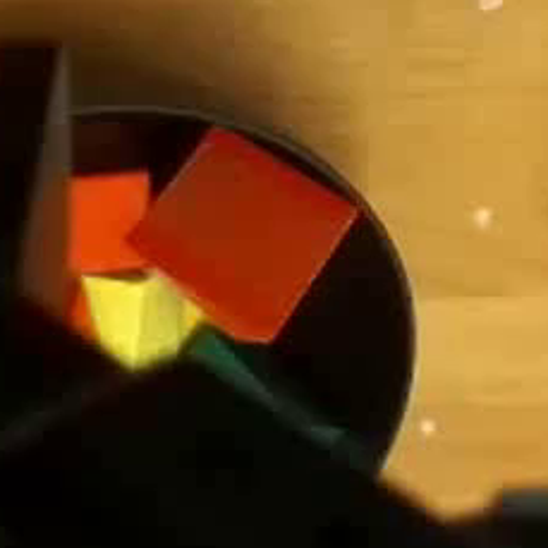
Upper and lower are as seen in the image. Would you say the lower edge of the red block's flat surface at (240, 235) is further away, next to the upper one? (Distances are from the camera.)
No
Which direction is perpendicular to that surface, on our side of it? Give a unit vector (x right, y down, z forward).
x=-0.09, y=-0.35, z=-0.93
